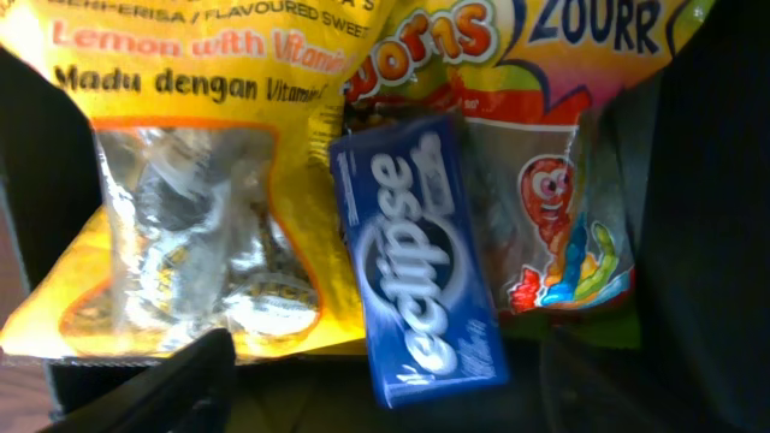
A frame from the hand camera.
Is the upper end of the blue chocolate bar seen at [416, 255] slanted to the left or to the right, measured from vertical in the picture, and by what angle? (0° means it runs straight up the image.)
Left by 14°
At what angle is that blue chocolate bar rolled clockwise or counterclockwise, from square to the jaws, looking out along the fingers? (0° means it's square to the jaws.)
CCW by 15°
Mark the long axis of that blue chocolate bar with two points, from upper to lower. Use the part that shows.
[384, 126] and [450, 394]
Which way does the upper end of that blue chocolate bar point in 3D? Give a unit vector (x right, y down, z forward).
(-0.24, -0.97, -0.06)
